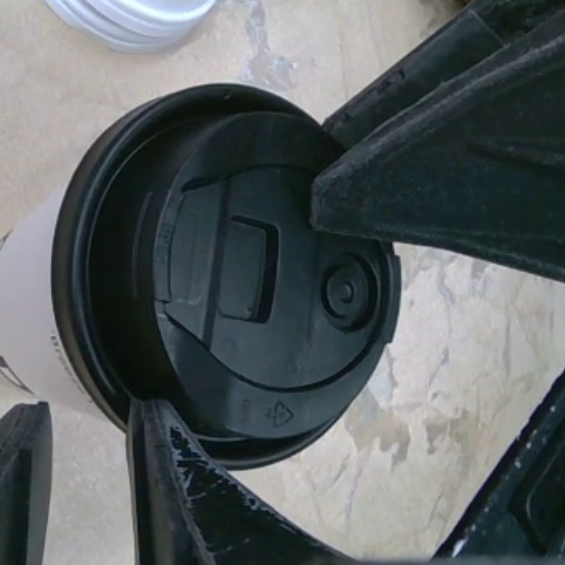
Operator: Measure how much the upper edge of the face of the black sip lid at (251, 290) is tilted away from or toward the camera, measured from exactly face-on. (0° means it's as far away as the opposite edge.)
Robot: 4° away from the camera
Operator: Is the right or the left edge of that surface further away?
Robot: the right edge
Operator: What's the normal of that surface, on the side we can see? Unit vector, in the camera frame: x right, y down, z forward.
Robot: x=0.66, y=-0.06, z=-0.75
